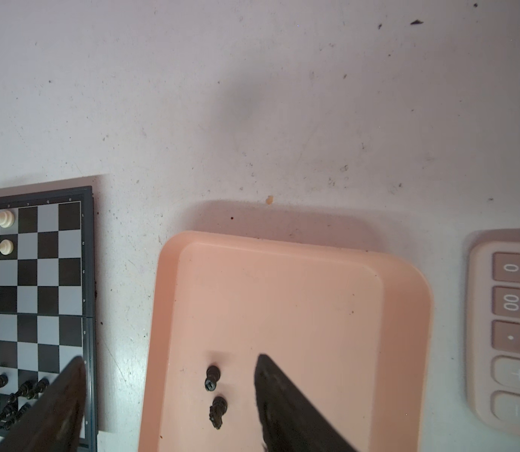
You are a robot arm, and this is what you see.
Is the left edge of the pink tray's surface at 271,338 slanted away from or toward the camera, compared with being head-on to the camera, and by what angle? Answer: 5 degrees toward.
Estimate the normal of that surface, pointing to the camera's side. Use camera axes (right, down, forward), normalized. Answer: [0.06, -0.05, -1.00]
